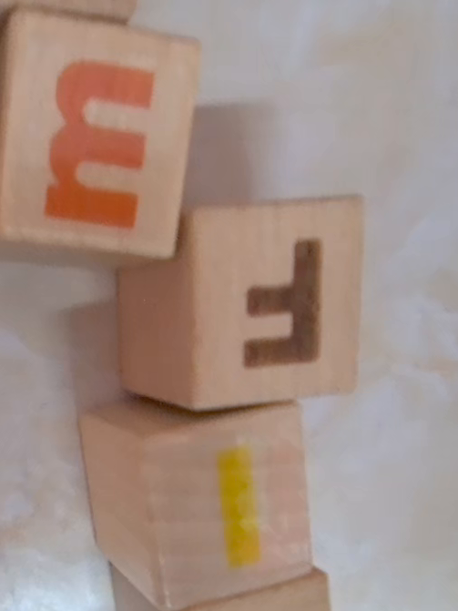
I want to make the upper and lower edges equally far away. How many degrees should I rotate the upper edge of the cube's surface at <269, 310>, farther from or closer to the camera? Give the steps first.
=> Normal (right, down, forward): x=0.52, y=0.00, z=-0.86
Result: Turn it 1 degree farther from the camera
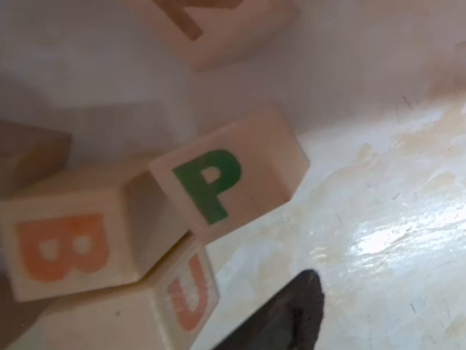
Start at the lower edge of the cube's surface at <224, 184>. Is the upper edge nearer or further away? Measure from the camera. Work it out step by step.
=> Normal (right, down, forward): x=-0.32, y=0.34, z=-0.88
Result: Nearer
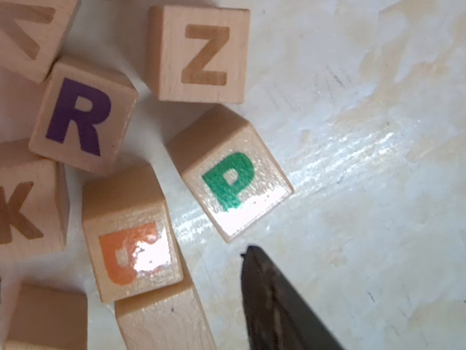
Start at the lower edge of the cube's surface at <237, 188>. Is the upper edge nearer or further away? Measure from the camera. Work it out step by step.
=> Normal (right, down, forward): x=0.33, y=0.36, z=-0.87
Result: Nearer
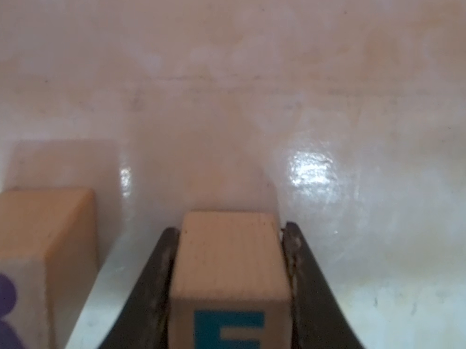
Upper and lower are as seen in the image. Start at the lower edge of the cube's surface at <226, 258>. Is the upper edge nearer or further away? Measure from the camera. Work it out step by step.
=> Normal (right, down, forward): x=0.03, y=-0.90, z=-0.43
Result: Further away
